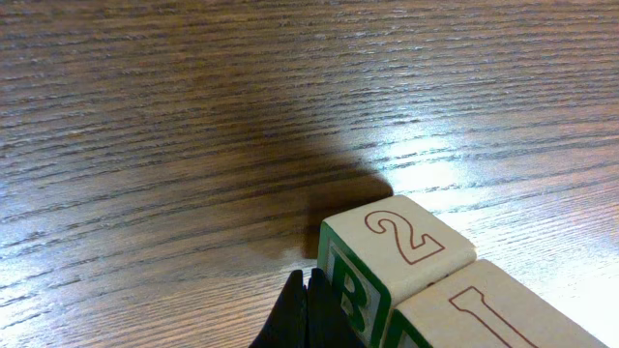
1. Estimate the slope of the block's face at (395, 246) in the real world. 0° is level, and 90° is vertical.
83°
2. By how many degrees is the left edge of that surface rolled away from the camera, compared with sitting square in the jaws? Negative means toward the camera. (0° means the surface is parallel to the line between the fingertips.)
-1
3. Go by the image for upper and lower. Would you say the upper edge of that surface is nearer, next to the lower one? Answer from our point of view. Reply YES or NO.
NO
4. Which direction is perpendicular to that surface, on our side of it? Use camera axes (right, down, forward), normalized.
[0.03, -0.85, -0.53]
